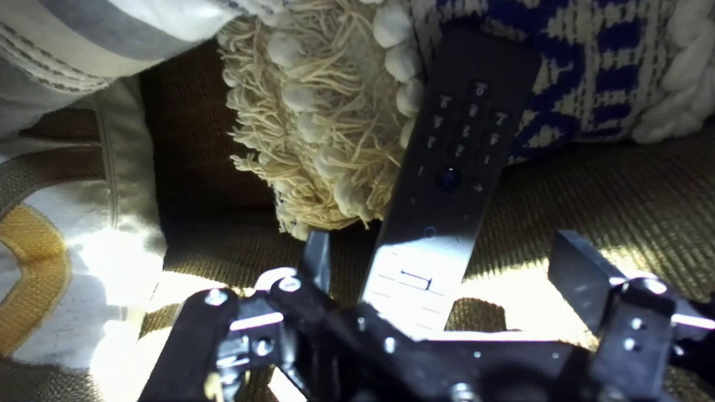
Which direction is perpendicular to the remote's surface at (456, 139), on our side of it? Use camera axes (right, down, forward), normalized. (-0.15, 0.15, -0.98)
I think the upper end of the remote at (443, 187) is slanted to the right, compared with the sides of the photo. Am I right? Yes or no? yes
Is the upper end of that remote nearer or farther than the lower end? nearer
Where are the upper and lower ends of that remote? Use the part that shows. (498, 33) and (393, 330)
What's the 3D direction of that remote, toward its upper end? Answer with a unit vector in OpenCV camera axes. (0.29, -0.93, -0.22)
